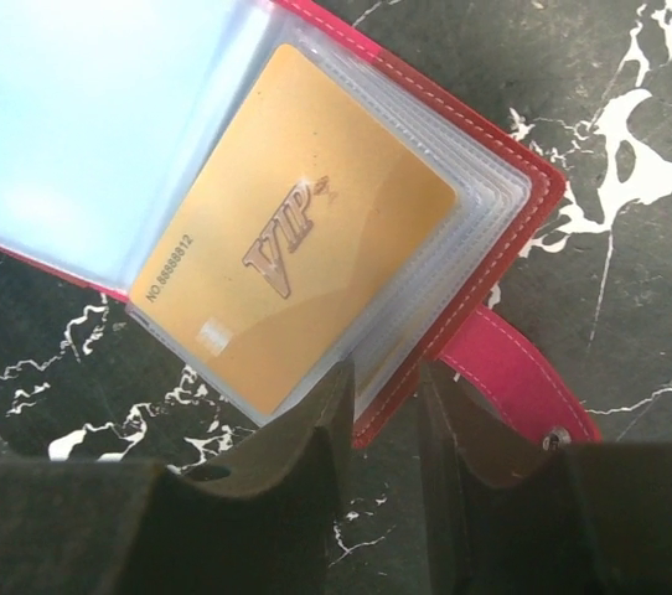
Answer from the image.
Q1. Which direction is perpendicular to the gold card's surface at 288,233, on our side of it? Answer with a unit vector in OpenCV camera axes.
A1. [-0.30, 0.30, -0.91]

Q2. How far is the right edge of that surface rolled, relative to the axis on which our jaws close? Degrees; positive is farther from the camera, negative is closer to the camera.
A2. -13

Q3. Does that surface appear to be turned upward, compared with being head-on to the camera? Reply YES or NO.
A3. NO

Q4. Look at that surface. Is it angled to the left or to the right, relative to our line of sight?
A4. left

